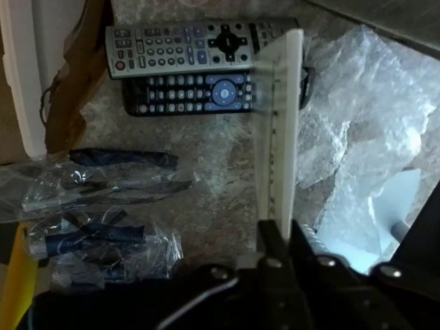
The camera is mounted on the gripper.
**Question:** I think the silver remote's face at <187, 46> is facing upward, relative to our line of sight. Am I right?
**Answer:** yes

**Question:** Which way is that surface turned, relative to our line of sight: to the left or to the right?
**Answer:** right

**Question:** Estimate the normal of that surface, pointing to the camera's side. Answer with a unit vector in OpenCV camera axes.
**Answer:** [0.21, -0.20, -0.96]

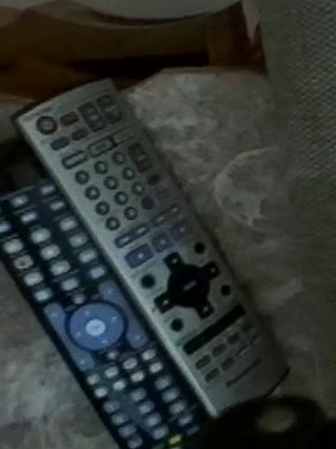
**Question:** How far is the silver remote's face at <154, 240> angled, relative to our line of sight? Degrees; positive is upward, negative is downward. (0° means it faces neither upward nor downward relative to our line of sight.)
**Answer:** 4

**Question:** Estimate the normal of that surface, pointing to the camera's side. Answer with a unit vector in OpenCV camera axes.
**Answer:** [0.43, -0.07, -0.90]

